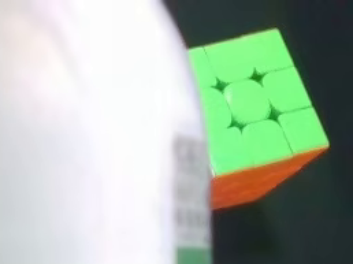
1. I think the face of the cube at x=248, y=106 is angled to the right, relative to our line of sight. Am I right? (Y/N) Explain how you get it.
Normal (right, down, forward): [0.36, -0.41, -0.84]
Result: Y
